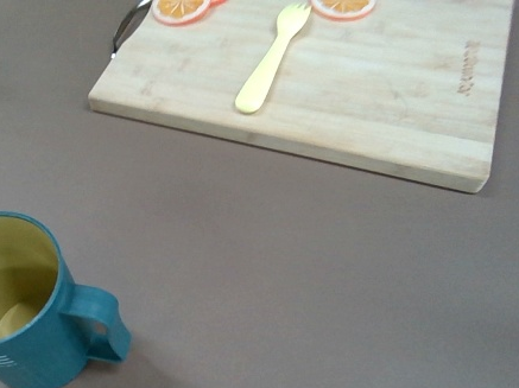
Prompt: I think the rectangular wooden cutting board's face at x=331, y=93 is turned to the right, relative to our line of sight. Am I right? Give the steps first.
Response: Normal (right, down, forward): [0.08, -0.63, -0.77]
Result: yes

